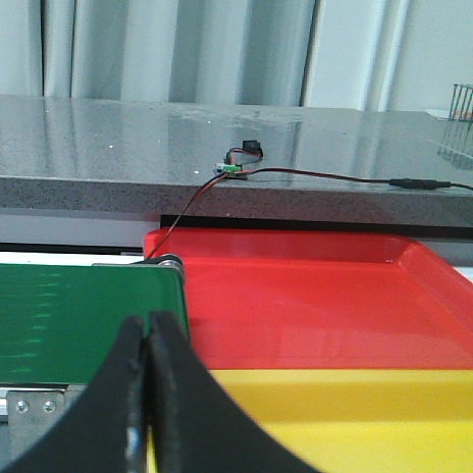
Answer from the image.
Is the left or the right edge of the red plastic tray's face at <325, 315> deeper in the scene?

right

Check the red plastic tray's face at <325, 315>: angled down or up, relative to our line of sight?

up

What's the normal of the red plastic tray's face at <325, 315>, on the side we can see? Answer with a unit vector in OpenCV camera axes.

(0.10, -0.91, -0.39)

